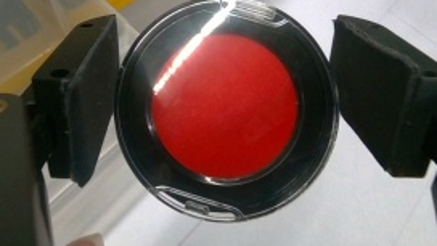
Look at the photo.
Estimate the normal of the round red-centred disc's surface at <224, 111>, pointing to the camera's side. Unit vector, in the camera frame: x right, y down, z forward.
[0.06, -0.04, -1.00]
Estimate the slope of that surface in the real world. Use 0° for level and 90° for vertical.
19°.
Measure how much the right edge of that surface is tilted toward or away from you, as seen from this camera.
Away from me by 4°.
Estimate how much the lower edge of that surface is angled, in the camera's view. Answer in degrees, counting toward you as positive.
4
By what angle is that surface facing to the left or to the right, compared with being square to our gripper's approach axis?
To the right by 1°.
